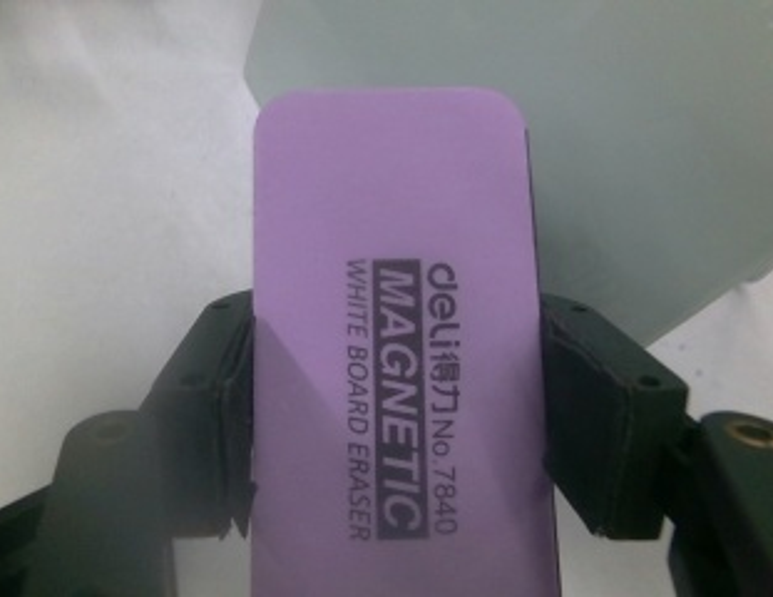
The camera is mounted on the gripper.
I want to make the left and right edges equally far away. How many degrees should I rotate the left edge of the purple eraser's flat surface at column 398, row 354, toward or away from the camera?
turn it away from the camera by 2 degrees
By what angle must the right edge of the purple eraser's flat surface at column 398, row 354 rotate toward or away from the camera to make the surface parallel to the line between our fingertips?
turn it away from the camera by 4 degrees
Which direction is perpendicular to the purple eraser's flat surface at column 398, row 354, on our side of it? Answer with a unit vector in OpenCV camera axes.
(0.01, -0.10, -1.00)
